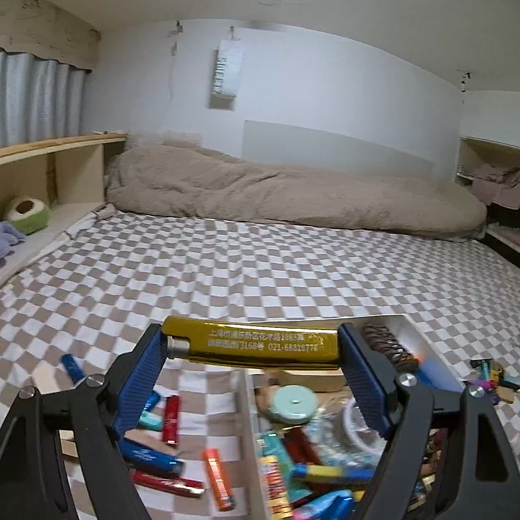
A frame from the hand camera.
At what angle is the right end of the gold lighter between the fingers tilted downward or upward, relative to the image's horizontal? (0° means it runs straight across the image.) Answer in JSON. {"direction": "down", "degrees": 6}
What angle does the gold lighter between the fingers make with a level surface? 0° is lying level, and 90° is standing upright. 1 deg.
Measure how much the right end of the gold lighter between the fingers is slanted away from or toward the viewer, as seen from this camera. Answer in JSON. {"direction": "away", "degrees": 3}
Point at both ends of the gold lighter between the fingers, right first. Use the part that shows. (x=339, y=352) and (x=160, y=334)
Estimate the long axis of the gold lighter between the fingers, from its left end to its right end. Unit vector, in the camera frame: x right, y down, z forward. x=0.99, y=0.11, z=0.05
